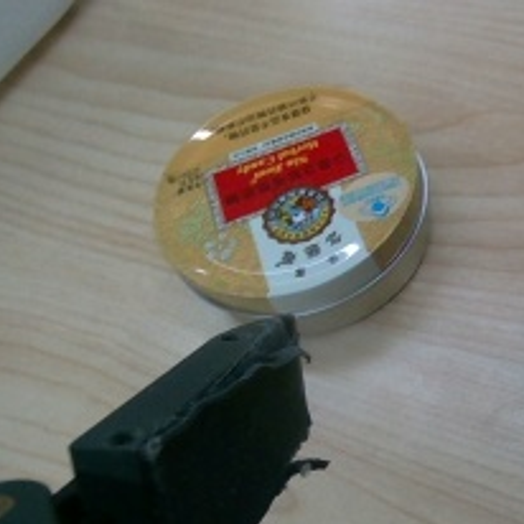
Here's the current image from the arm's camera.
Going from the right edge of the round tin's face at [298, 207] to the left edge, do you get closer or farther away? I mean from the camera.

farther away

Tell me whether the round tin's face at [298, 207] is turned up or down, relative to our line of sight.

up

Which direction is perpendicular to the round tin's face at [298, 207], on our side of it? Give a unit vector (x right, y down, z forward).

x=-0.40, y=-0.51, z=-0.76

